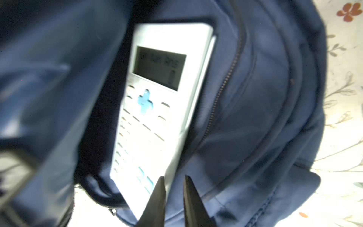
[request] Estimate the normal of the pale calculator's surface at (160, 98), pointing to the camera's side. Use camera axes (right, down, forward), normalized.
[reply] x=-0.56, y=0.12, z=-0.82
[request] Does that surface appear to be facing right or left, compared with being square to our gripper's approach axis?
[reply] left
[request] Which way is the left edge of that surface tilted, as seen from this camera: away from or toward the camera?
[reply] away
